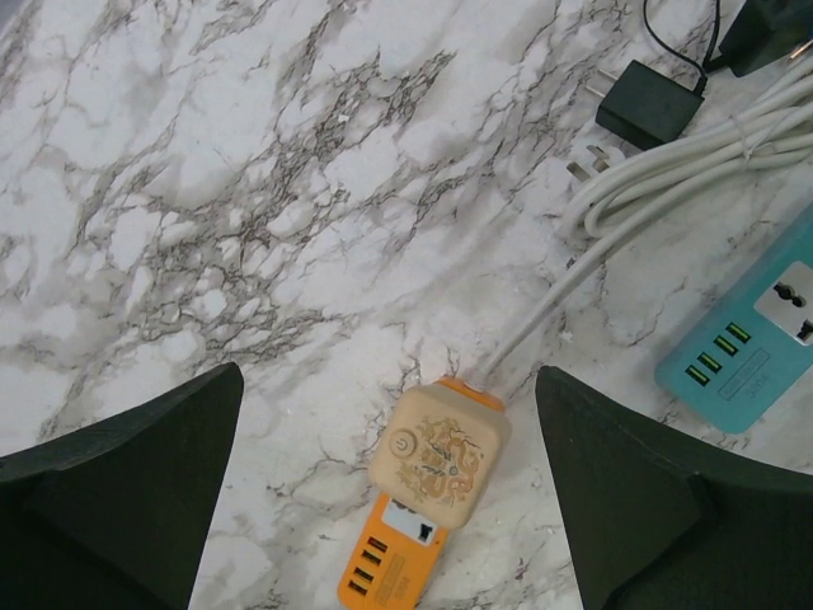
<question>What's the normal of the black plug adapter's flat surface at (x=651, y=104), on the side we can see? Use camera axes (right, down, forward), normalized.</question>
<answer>[-0.26, -0.05, -0.96]</answer>
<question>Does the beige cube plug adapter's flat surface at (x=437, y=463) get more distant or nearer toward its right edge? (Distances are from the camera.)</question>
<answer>nearer</answer>
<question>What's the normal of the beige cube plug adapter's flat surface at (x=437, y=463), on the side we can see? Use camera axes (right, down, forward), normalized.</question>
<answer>[-0.27, -0.13, -0.95]</answer>
